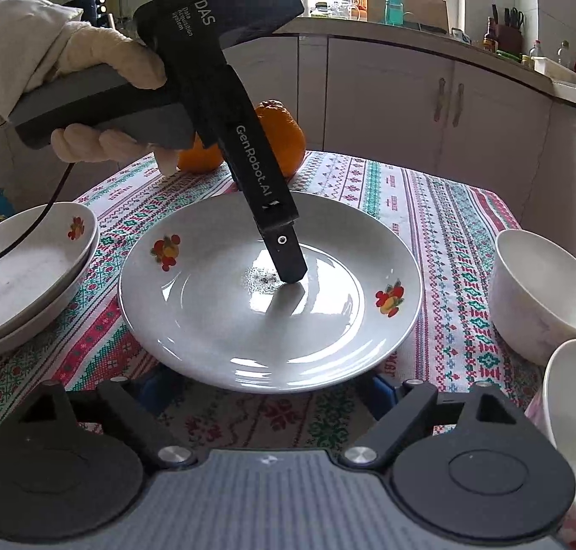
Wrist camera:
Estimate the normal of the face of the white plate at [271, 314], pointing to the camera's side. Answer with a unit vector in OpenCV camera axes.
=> [0.05, -0.73, -0.69]
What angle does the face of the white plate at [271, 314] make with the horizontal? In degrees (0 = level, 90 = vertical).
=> 4 degrees
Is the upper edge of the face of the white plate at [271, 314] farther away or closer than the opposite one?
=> farther away
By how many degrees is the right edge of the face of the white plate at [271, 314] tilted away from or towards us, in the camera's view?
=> away by 1 degree
